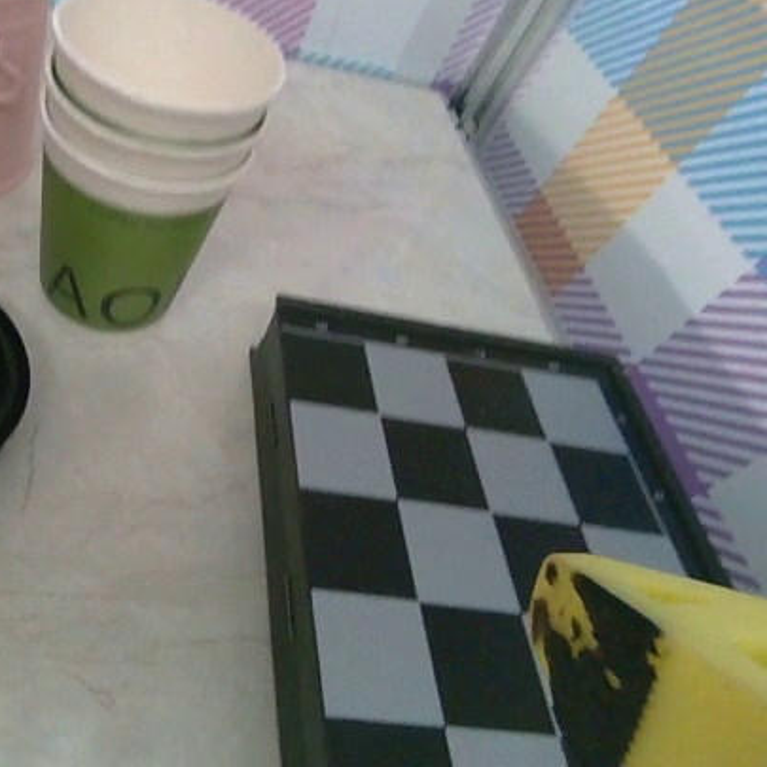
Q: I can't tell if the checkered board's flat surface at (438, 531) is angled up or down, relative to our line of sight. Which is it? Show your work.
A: Normal (right, down, forward): (0.43, -0.59, -0.68)
Result: up
